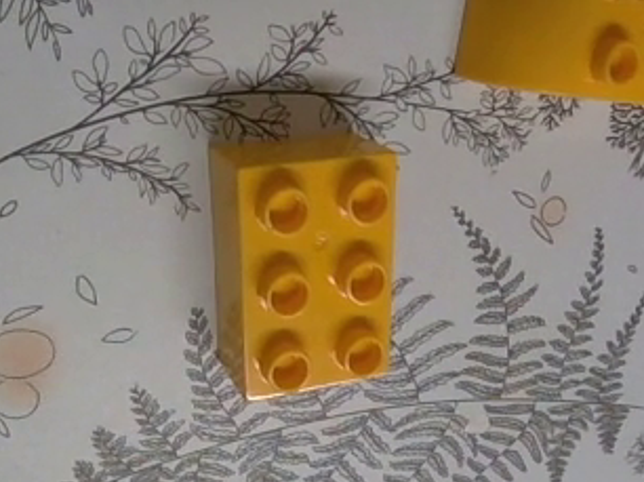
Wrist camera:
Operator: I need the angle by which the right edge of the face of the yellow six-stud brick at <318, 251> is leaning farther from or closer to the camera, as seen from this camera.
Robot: 23 degrees farther from the camera
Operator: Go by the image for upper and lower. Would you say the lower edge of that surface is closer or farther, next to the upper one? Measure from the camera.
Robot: Farther
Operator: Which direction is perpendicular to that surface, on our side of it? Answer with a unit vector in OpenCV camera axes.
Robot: x=0.37, y=0.31, z=-0.88
